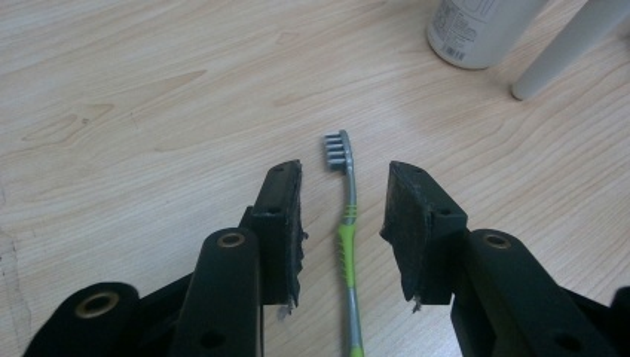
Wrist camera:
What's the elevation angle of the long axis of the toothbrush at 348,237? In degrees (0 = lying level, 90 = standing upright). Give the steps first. Ends: upper 343,131; lower 354,356
Axis, lower to upper (right, down, forward): [0.00, -0.90, 0.43]
Up: [0.05, -0.40, -0.92]
Result: 2 degrees
